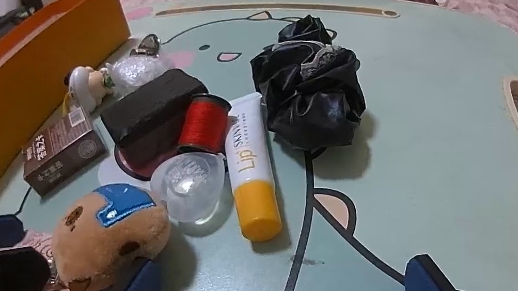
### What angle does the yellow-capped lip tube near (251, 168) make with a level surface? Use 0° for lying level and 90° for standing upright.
2°

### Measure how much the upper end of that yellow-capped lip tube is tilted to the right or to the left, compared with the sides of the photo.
7° to the left

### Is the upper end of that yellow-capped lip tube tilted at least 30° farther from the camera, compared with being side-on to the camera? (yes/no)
yes

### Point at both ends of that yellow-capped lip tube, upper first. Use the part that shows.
(243, 93) and (261, 242)

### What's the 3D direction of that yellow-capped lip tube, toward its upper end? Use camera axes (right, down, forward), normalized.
[-0.10, -0.66, 0.74]

